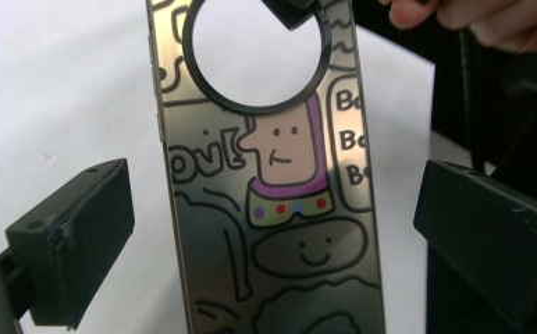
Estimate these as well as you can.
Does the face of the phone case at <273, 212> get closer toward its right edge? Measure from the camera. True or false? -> false
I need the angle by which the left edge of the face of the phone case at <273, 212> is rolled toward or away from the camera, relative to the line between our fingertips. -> 4 degrees toward
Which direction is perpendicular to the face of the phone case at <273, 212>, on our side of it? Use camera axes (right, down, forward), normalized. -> [0.16, 0.00, -0.99]
